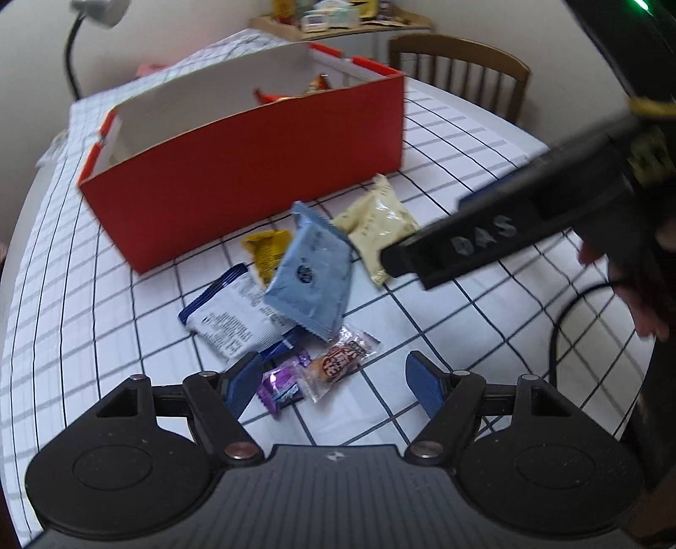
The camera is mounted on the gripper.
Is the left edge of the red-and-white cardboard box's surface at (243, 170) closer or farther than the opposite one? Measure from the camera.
closer
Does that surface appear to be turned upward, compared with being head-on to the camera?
no
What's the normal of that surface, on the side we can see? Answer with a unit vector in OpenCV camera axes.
x=0.45, y=0.74, z=-0.50
